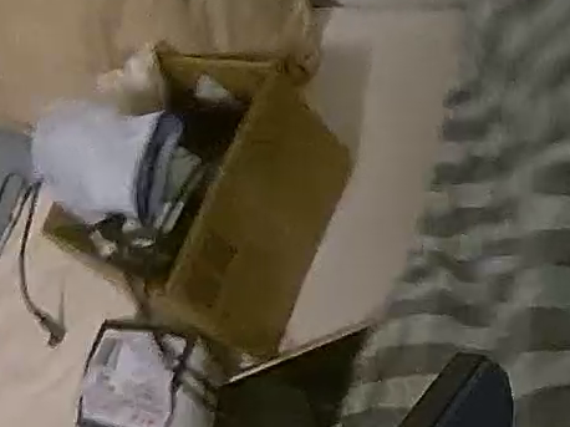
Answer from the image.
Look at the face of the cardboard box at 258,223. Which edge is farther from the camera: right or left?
right

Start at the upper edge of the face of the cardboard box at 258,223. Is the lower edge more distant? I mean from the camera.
yes

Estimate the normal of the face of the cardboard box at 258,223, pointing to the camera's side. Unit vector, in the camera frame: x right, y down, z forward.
x=0.67, y=0.13, z=-0.74

